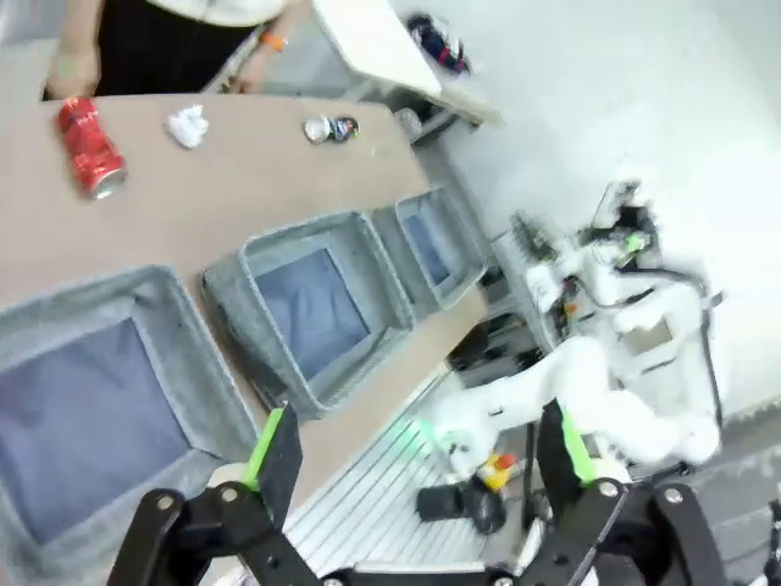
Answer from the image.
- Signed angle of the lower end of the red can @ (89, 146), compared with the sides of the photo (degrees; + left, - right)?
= -24
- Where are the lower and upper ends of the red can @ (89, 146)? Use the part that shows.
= (111, 193) and (69, 99)
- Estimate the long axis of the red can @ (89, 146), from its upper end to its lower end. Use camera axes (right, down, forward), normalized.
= (0.49, 0.85, 0.20)
